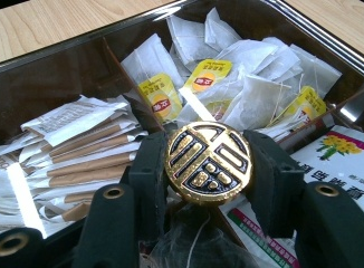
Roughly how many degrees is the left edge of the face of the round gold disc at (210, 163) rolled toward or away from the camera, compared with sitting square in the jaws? 4 deg away from the camera
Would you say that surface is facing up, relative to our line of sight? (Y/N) Y
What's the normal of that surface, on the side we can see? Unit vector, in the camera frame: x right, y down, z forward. (-0.08, -0.51, -0.86)
